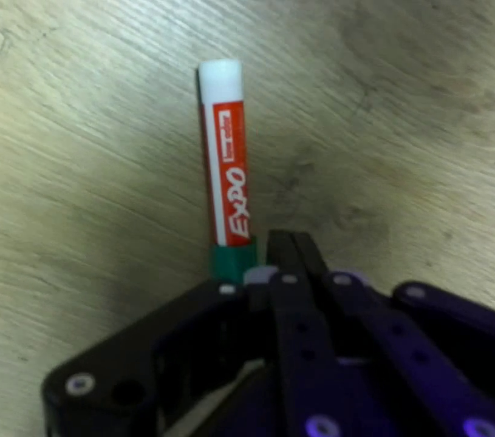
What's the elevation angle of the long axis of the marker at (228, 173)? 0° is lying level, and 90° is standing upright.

5°

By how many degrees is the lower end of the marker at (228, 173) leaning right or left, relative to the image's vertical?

Right by 4°

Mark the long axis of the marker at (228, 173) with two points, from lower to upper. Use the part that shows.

(235, 282) and (220, 59)

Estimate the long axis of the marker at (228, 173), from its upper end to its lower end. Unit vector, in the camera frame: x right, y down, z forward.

(0.06, 0.98, 0.19)

